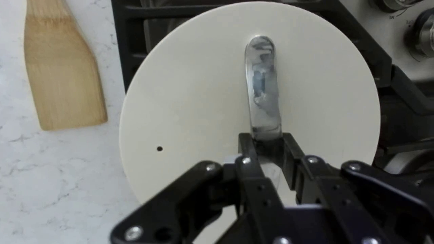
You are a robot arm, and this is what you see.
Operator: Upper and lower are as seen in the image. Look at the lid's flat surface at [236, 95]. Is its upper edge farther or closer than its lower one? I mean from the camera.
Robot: Closer
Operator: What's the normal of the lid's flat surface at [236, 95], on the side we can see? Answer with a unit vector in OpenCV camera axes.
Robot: x=0.06, y=0.24, z=-0.97
